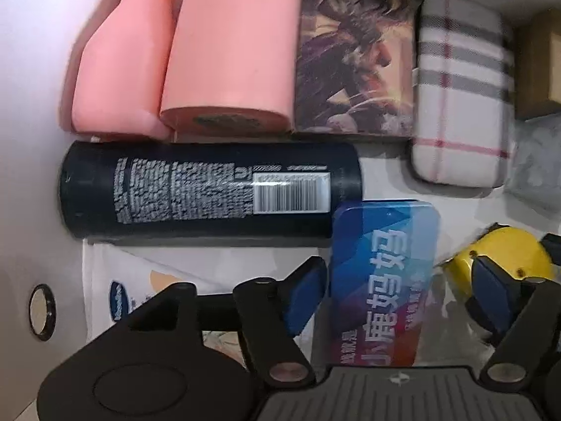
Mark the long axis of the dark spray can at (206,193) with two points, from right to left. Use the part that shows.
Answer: (362,188) and (56,194)
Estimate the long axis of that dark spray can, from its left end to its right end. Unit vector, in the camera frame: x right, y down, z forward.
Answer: (1.00, -0.04, 0.03)
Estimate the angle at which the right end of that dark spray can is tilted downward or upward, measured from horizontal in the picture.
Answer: 1 degree up
